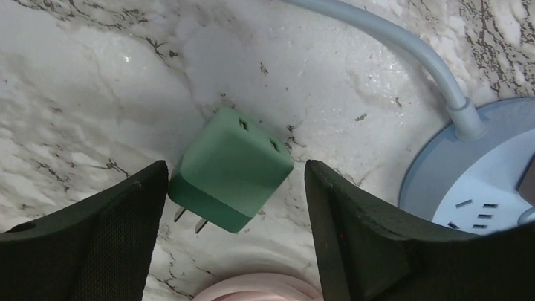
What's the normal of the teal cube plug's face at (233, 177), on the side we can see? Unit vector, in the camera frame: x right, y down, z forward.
(0.13, 0.38, -0.91)
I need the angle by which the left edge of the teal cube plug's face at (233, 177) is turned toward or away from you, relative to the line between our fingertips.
Toward me by 4°.
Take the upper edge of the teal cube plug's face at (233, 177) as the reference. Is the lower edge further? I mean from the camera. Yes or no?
Yes.
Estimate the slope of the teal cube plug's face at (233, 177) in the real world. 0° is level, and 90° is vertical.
6°.
